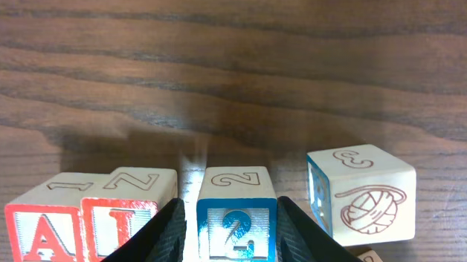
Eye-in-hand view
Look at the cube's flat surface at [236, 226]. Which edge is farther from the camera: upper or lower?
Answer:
The lower edge
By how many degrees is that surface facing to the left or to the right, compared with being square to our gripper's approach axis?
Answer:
To the left by 1 degree
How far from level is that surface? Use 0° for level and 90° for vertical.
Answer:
7 degrees
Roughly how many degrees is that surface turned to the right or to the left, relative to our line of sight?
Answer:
To the right by 1 degree
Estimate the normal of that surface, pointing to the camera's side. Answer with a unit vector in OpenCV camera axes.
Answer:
(0.01, 0.12, -0.99)
